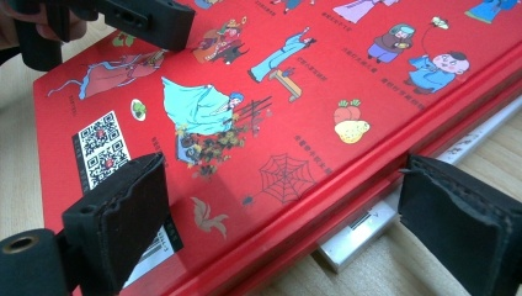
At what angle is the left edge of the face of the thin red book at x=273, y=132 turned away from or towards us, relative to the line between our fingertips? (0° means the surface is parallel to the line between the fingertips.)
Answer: 14 degrees away
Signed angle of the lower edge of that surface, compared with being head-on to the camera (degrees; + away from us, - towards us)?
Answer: -33
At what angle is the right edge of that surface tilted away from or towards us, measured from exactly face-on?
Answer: 13 degrees towards
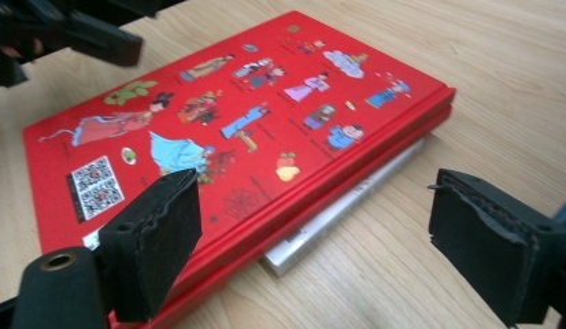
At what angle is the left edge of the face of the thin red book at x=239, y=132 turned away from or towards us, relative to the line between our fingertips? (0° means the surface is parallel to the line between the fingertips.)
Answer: 6 degrees away
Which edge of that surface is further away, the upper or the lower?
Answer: Upper
